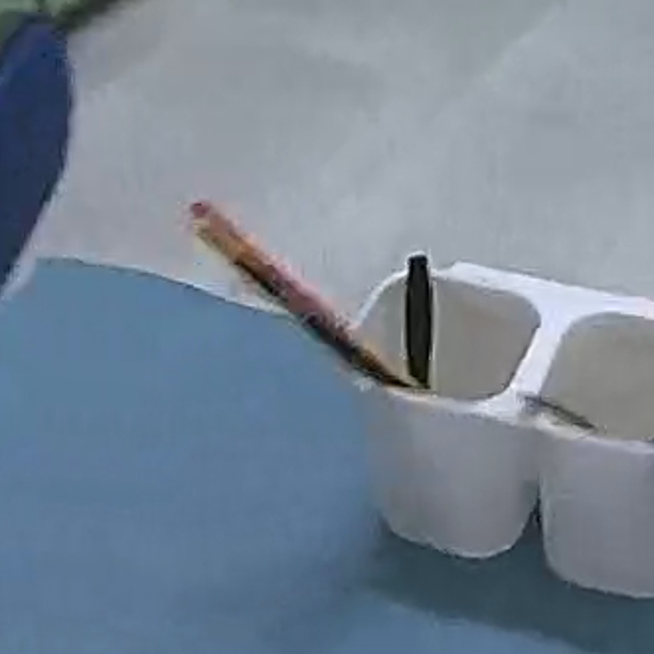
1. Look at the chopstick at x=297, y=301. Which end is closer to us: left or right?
The left end
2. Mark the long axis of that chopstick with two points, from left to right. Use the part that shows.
x=192, y=204 and x=406, y=394
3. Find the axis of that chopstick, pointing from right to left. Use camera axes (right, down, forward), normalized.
[-0.58, -0.53, -0.61]
